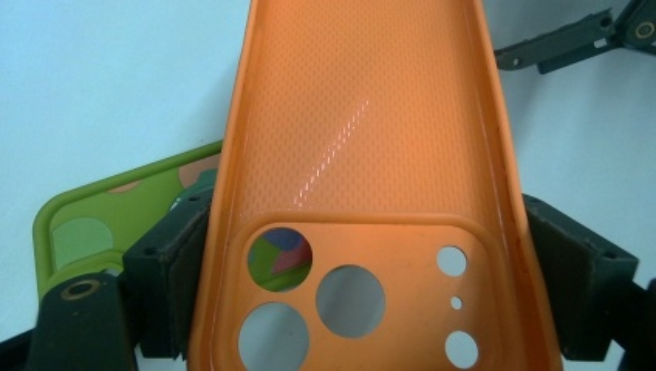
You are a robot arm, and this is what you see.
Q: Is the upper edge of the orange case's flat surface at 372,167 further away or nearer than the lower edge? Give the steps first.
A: Normal (right, down, forward): [0.02, -0.37, -0.93]
Result: further away
